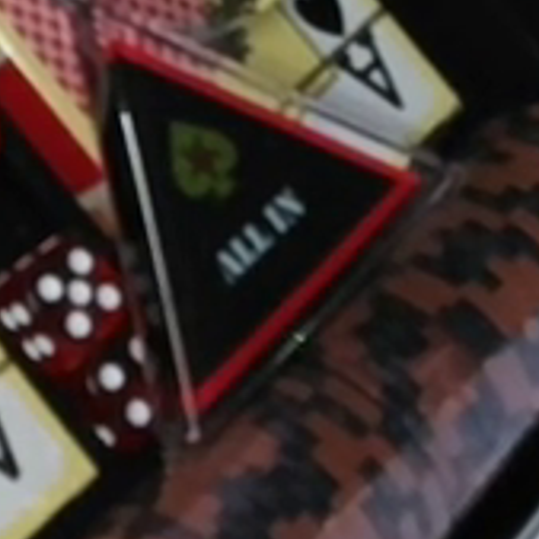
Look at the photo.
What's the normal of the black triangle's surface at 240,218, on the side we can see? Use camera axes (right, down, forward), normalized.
x=0.48, y=-0.23, z=-0.85
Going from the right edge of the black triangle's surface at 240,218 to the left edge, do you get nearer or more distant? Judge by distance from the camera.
Nearer
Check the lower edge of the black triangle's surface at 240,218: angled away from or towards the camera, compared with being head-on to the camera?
Towards the camera
